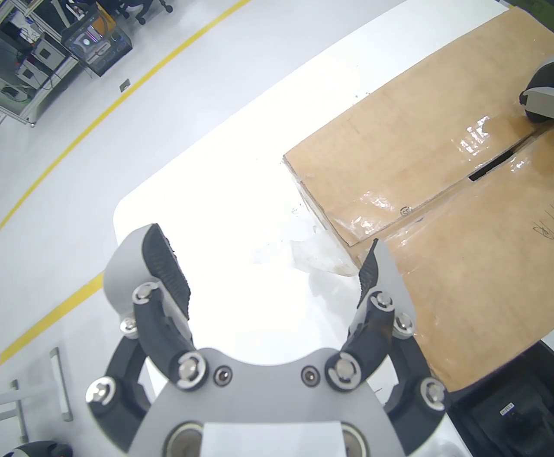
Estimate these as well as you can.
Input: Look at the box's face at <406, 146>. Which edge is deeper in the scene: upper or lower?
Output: Upper
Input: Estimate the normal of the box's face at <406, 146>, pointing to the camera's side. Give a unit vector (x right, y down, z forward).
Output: [-0.31, -0.28, -0.91]
